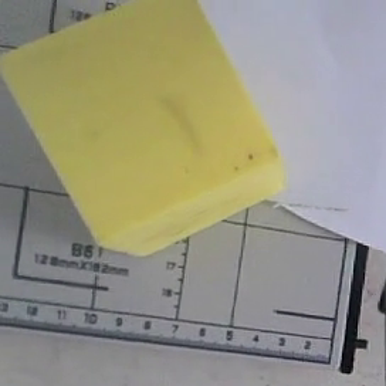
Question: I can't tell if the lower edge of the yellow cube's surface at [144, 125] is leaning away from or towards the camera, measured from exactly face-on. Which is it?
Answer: towards the camera

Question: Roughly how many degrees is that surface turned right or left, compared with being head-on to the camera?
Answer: left by 12°

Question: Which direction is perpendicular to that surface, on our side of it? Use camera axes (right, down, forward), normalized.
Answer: x=-0.15, y=-0.16, z=-0.98

